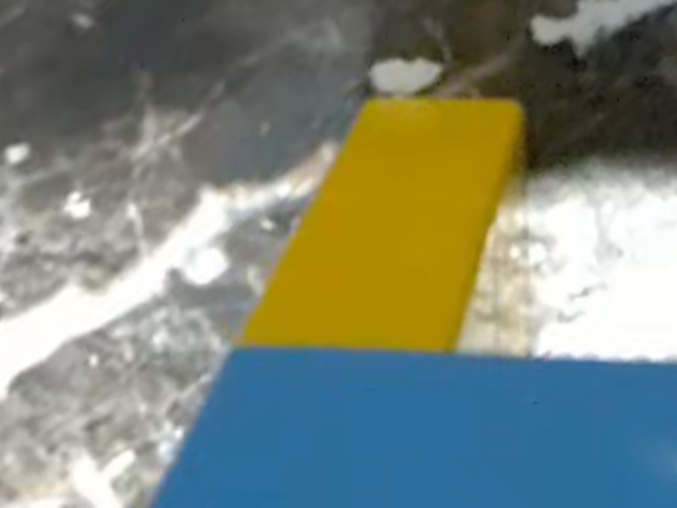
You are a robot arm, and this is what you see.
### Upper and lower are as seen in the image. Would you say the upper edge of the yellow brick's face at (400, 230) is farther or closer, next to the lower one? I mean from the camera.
farther

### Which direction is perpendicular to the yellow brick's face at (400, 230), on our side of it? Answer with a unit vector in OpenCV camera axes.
[-0.08, -0.86, -0.50]

